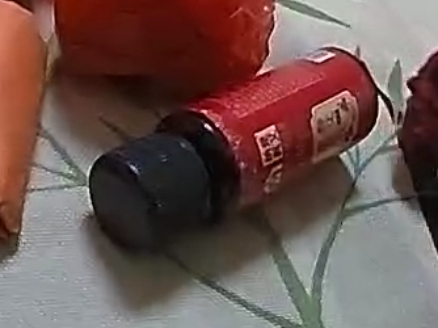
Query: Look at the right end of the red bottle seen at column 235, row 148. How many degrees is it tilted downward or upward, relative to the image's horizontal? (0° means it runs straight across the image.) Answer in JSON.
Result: {"direction": "up", "degrees": 28}
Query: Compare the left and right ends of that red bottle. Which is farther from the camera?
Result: the right end
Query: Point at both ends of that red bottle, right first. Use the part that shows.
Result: column 369, row 73 and column 97, row 219
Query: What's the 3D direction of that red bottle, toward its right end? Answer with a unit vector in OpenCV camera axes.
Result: (0.73, -0.37, 0.58)
